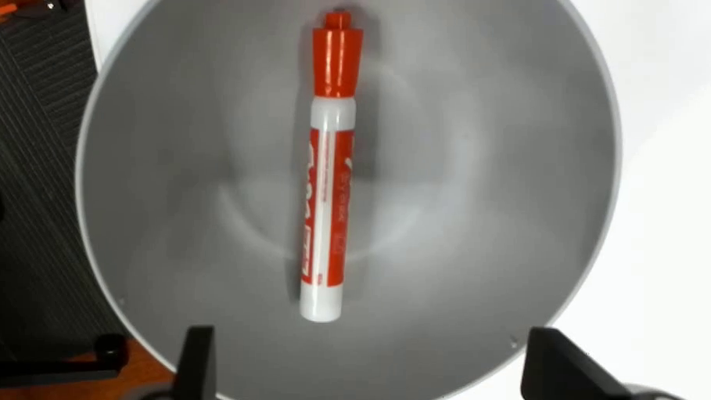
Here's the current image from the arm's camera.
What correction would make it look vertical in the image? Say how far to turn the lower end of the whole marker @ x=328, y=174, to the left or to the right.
turn it right by 4°
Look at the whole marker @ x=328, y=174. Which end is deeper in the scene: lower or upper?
lower
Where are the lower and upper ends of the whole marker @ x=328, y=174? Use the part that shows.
x=318, y=322 and x=339, y=11
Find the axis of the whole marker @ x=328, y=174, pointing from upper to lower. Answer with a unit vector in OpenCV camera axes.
(-0.07, 0.96, 0.29)
